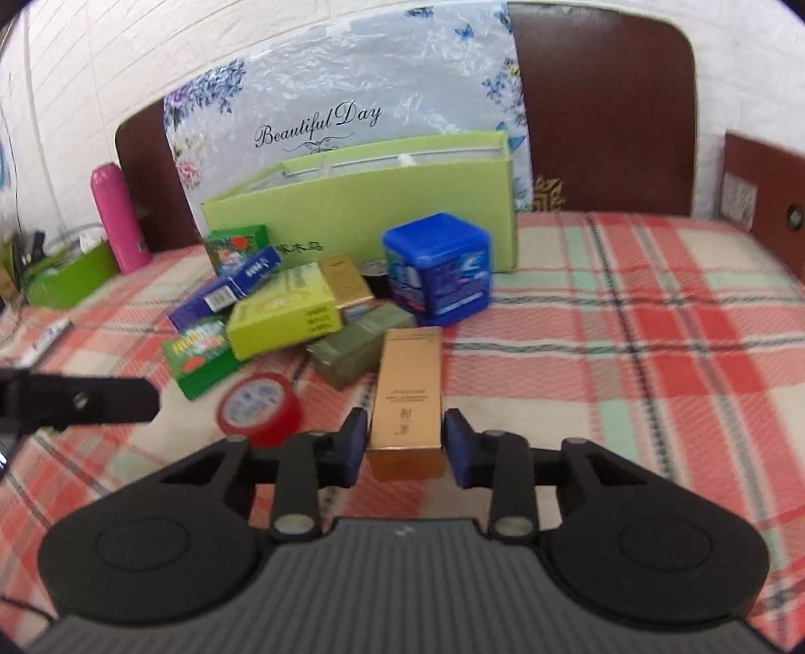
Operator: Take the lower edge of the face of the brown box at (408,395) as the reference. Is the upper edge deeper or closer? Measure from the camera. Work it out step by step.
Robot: Normal (right, down, forward): (-0.08, -0.78, -0.62)
Result: Deeper.
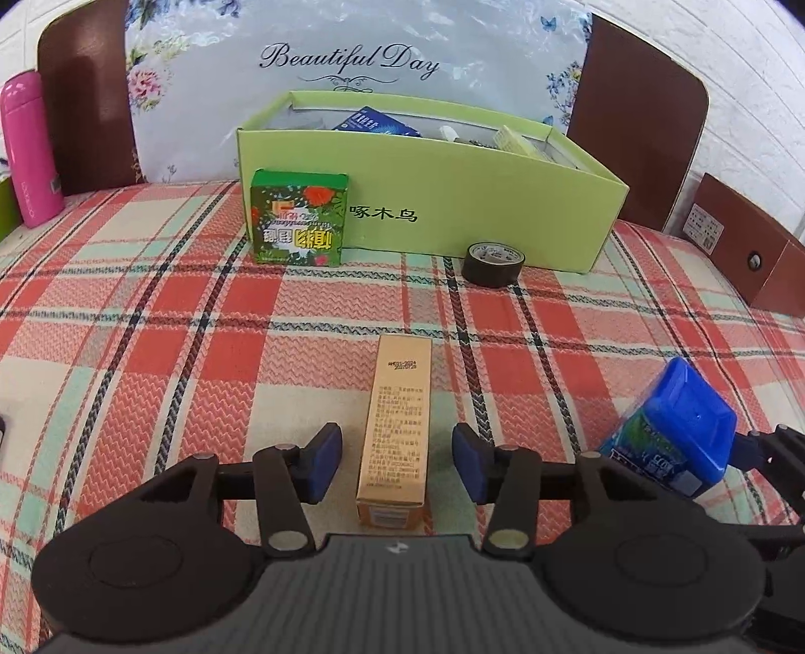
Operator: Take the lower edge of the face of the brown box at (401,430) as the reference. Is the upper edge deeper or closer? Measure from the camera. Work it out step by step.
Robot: Normal (right, down, forward): (0.02, -0.69, -0.72)
Result: Deeper.
